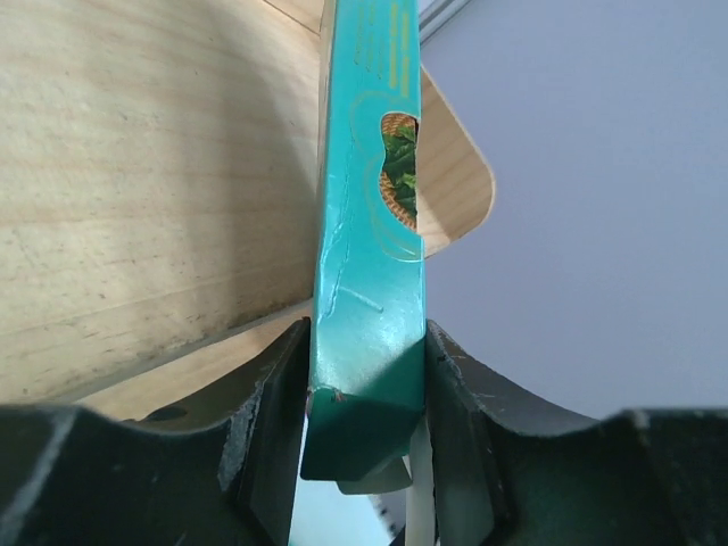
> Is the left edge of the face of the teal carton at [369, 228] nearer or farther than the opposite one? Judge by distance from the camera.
Nearer
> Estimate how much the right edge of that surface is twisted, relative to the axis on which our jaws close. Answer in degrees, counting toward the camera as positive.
-20
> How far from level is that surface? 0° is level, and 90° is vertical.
39°
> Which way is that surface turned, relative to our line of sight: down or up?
Up
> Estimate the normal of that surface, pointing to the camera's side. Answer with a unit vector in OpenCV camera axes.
x=0.32, y=-0.36, z=-0.87
